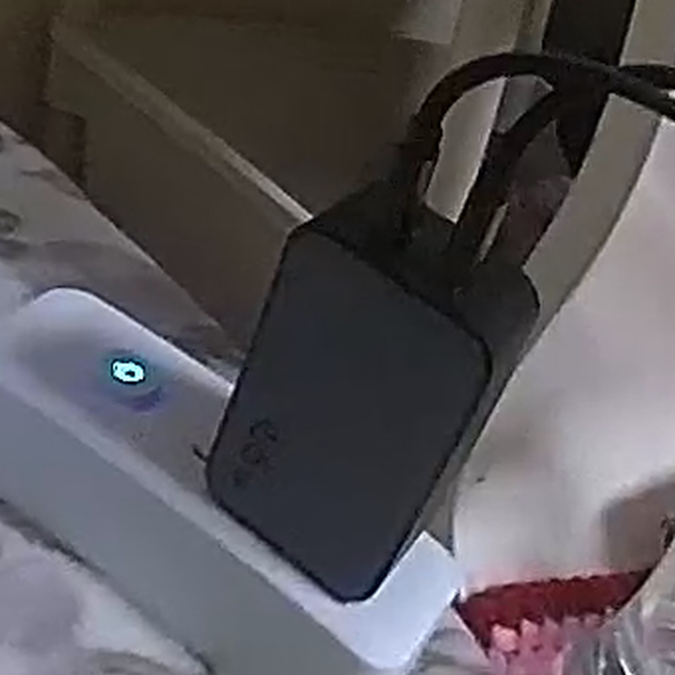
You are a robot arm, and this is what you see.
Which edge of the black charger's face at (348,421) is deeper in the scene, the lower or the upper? lower
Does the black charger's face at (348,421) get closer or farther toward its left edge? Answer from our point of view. farther
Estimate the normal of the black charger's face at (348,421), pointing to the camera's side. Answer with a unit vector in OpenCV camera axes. x=-0.36, y=0.35, z=-0.86
